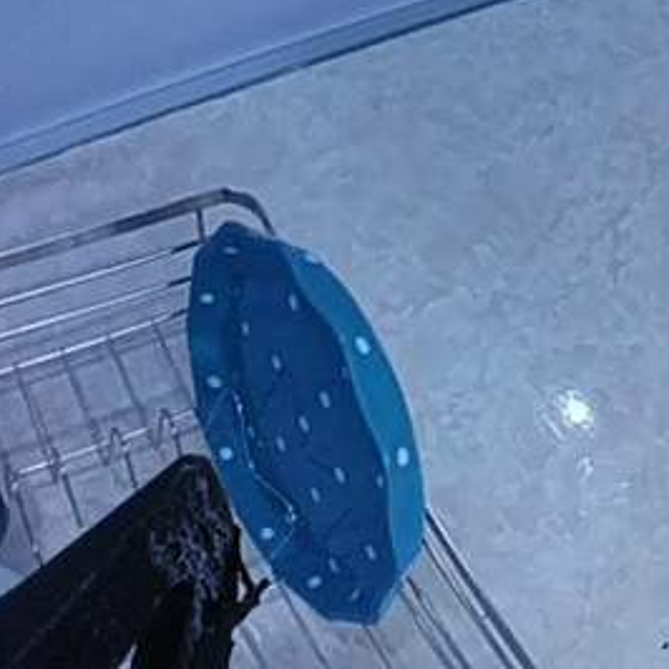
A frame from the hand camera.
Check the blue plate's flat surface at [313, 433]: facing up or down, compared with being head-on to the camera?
Down

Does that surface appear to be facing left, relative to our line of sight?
Yes

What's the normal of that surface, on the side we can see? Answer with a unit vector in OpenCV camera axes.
(-0.86, 0.23, -0.45)

